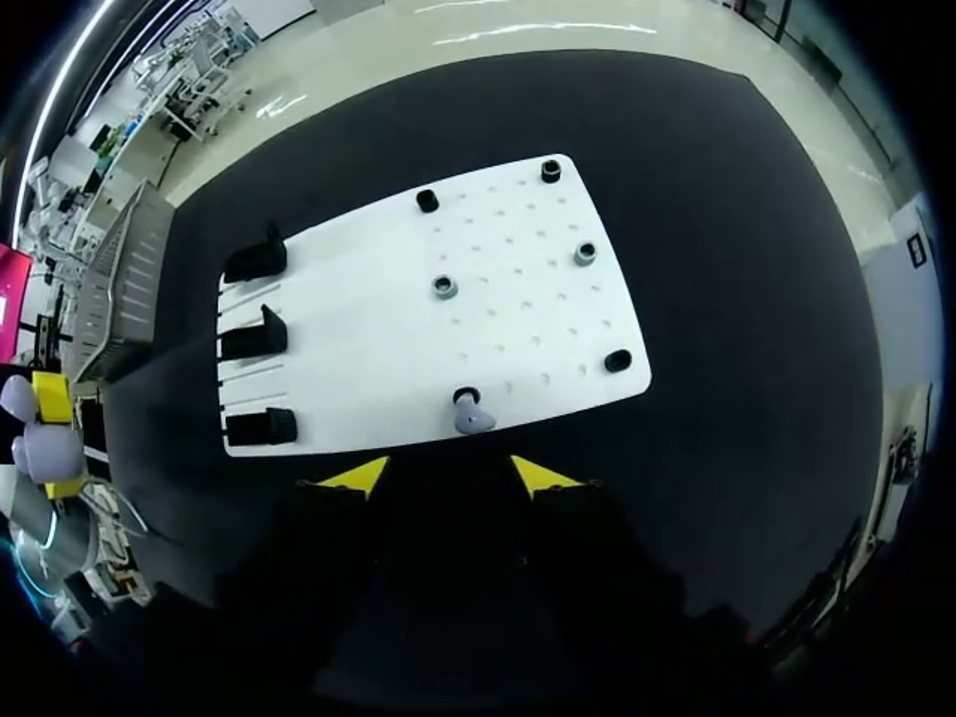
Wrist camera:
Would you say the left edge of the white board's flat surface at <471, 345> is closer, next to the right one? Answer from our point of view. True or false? False
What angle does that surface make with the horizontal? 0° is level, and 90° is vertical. 0 deg
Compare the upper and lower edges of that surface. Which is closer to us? Lower
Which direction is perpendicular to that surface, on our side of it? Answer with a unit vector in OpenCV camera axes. [-0.13, -0.13, -0.98]
